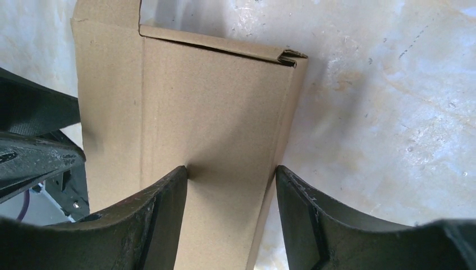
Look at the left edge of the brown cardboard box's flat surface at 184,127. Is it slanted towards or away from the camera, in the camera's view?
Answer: away
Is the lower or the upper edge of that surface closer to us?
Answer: upper
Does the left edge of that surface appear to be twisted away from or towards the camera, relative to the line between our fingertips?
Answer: away
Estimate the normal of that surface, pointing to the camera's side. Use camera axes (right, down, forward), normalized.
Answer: x=-0.39, y=0.26, z=-0.89
